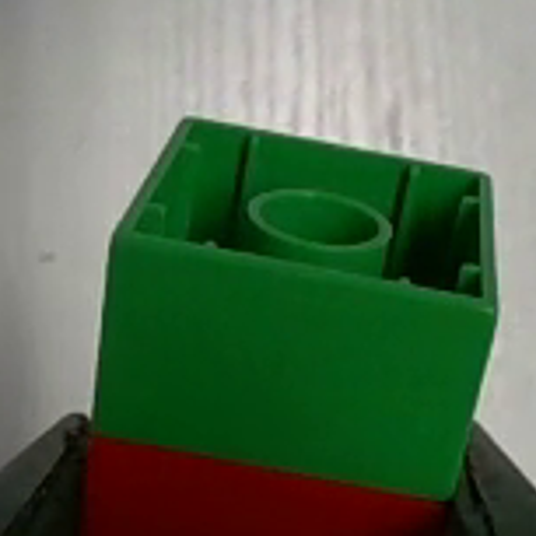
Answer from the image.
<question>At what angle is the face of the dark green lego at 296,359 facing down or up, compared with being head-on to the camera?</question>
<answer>27° down</answer>
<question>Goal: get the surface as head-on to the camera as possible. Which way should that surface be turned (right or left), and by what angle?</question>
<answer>turn it 7° right</answer>
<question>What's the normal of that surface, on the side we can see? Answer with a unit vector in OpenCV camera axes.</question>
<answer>x=-0.12, y=0.39, z=-0.91</answer>
